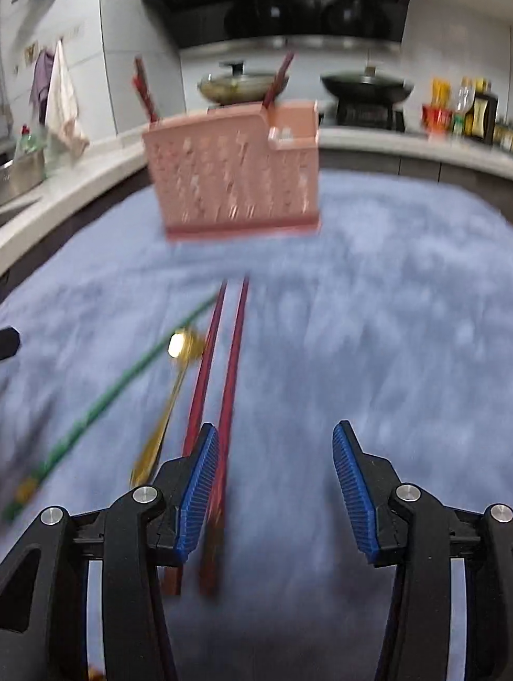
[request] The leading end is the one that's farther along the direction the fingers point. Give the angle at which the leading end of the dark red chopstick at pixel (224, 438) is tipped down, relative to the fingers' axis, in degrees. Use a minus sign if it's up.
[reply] -31
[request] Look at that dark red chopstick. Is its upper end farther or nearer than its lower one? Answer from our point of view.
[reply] Farther.
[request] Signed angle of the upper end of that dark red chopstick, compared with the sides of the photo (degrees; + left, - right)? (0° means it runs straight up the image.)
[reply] -6
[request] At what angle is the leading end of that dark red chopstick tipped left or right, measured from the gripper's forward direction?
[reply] Right by 1 deg.
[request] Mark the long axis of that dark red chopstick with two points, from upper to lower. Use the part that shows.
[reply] (245, 276) and (210, 597)
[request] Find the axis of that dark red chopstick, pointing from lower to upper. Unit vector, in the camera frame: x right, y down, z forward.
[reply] x=0.05, y=-0.69, z=0.72
